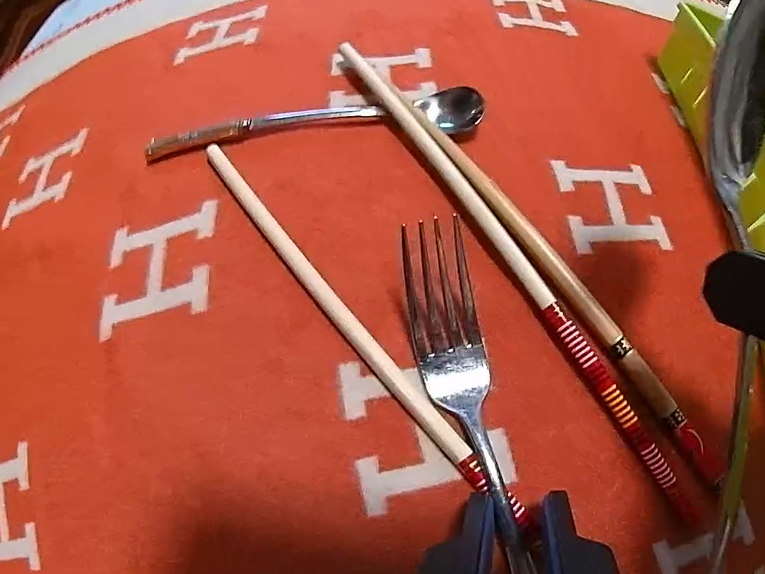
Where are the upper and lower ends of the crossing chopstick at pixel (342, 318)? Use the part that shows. (208, 146) and (491, 485)
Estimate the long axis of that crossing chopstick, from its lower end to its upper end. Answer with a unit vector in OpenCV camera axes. x=-0.63, y=-0.71, z=0.32
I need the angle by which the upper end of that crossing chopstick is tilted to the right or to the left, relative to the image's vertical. To the left by 40°.
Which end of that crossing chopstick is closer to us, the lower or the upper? The lower end.
